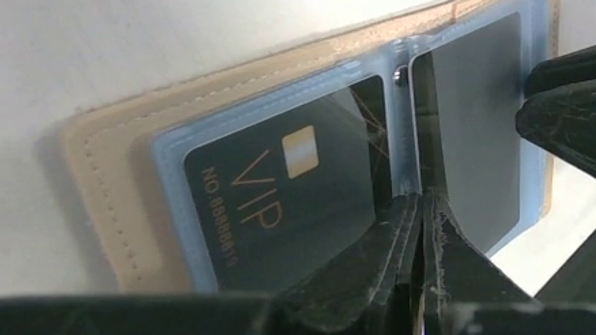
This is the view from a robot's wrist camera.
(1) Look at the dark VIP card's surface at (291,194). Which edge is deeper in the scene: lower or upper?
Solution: Lower.
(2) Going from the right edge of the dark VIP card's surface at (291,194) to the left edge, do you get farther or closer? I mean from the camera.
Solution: Closer.
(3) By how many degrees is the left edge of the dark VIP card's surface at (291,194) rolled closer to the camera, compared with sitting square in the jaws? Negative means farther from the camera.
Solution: 48
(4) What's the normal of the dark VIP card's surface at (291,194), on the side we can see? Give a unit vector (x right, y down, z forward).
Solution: x=0.55, y=0.32, z=-0.77
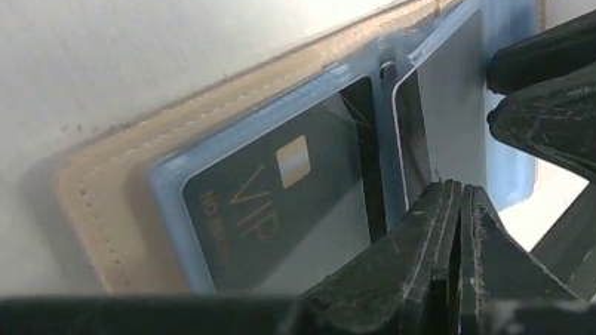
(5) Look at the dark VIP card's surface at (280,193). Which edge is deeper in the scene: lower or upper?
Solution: Lower.
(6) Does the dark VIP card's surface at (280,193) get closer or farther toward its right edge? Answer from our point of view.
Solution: Farther.
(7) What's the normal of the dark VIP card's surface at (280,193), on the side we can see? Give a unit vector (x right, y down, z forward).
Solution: x=0.61, y=0.37, z=-0.70
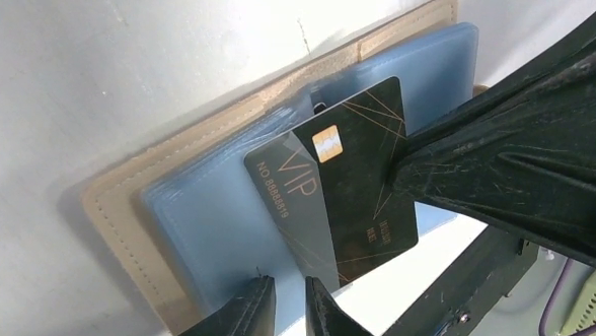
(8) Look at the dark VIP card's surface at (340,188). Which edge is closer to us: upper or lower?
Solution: Upper.
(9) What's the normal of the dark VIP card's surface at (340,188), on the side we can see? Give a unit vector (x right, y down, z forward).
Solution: x=0.40, y=0.39, z=-0.83
